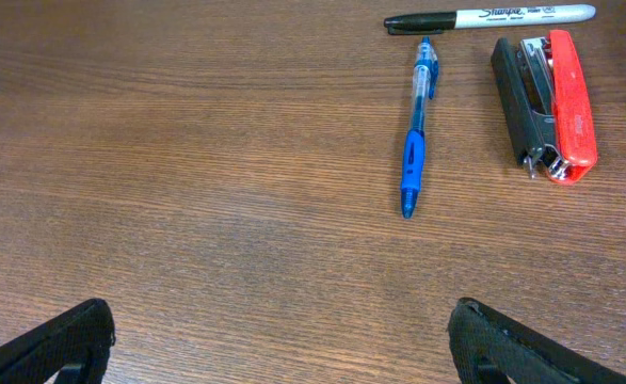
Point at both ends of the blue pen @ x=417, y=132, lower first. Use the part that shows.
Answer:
x=404, y=218 and x=430, y=37
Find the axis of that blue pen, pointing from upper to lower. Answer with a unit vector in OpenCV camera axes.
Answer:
(-0.25, 0.85, -0.47)
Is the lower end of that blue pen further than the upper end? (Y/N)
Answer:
N
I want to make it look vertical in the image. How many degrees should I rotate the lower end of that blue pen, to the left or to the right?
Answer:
Turn it 8° right
